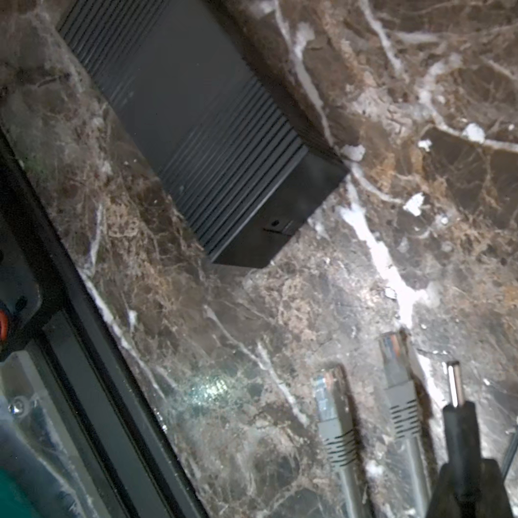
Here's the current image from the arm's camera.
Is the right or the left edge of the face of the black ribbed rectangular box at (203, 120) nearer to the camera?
right

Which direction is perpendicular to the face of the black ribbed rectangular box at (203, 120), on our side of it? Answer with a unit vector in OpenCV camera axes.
(-0.71, -0.04, -0.70)

